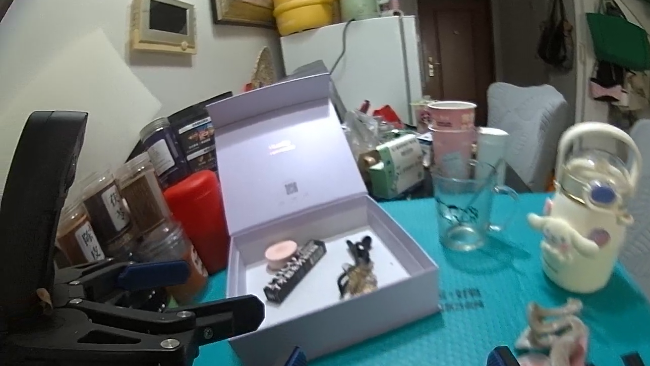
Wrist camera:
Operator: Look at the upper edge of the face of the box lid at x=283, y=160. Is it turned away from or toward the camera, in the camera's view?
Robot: Away from the camera
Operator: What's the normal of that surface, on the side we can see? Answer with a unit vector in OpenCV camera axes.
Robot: x=-0.02, y=-0.50, z=-0.87
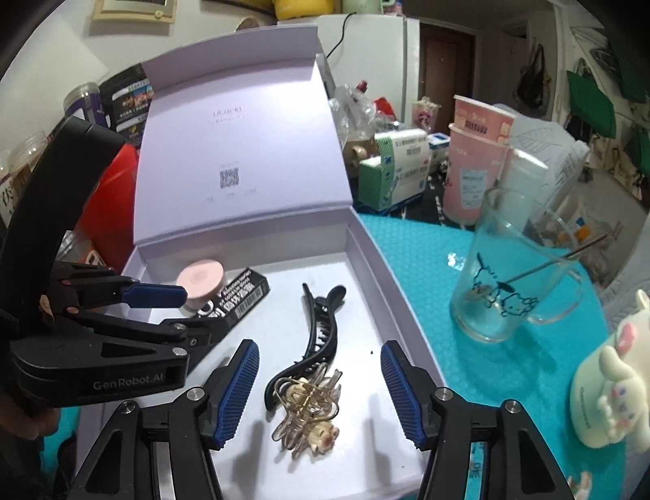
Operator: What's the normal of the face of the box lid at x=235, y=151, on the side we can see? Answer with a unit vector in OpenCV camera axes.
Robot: x=0.11, y=-0.17, z=-0.98
